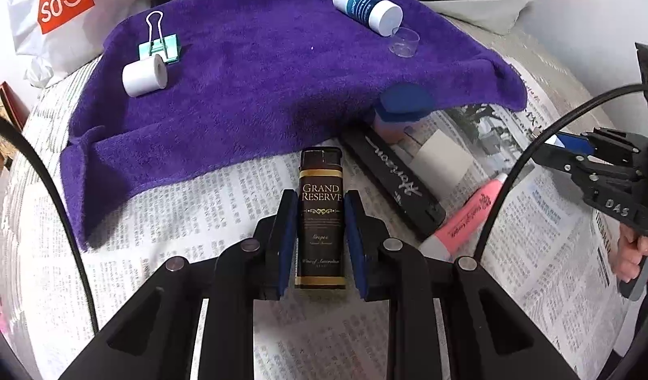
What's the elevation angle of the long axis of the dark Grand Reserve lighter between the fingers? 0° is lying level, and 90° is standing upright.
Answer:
1°.
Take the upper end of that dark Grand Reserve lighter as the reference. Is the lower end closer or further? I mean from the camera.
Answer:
Closer.
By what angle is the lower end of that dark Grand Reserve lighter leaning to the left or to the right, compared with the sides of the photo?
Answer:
0°.
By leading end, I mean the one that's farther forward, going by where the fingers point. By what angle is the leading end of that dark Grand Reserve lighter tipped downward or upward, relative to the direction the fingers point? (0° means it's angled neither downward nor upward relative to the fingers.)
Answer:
Up by 40°.
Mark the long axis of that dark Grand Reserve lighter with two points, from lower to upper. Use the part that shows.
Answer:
(321, 289) and (320, 146)
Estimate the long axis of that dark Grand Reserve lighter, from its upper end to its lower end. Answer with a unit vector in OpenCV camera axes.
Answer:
(0.01, 0.92, -0.38)
